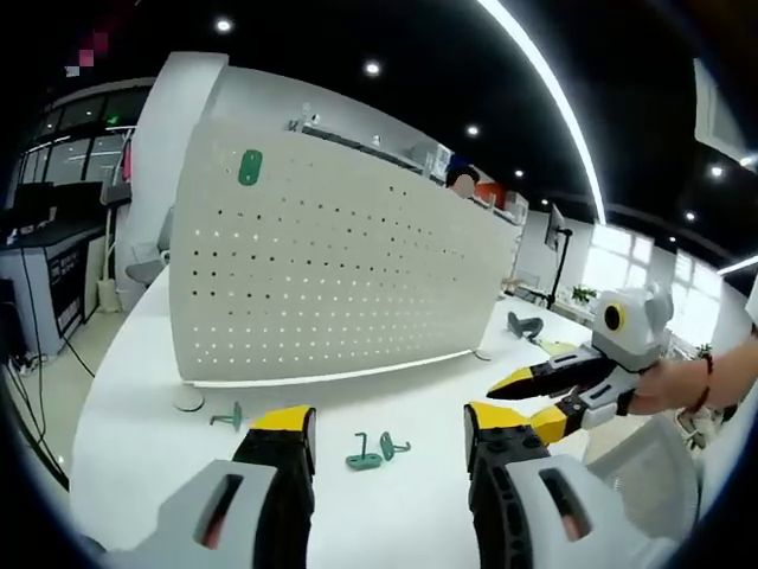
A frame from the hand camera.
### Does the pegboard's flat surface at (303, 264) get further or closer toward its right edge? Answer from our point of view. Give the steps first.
Normal (right, down, forward): [0.53, 0.31, -0.79]
Result: further

